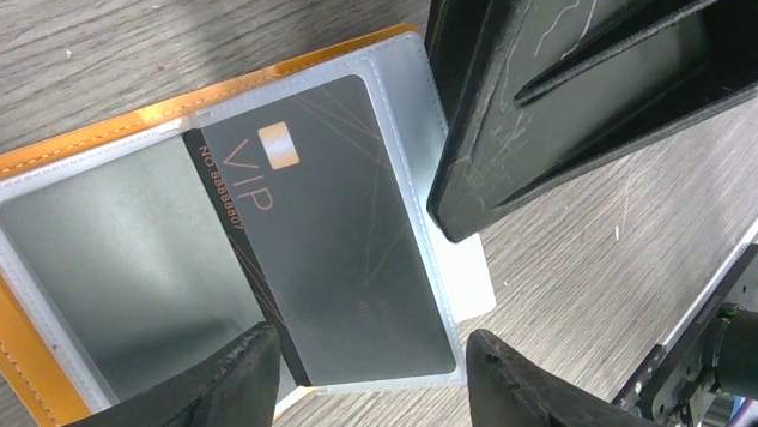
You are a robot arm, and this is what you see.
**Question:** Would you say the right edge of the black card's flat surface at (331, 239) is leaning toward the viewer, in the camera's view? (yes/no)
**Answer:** Yes

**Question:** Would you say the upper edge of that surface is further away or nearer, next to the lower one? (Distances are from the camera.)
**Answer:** Nearer

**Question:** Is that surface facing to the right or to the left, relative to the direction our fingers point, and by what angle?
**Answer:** Left by 24°

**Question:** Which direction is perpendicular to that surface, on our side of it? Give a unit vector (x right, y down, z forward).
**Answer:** [-0.38, 0.31, -0.87]

